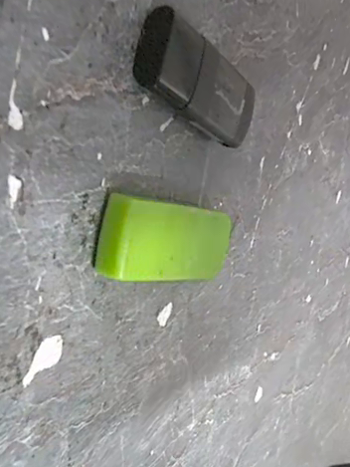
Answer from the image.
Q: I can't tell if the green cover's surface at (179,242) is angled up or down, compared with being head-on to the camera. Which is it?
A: down
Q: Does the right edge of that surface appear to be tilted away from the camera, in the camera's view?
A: yes
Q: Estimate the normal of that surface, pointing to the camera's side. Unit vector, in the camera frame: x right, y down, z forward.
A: (0.84, 0.25, -0.48)
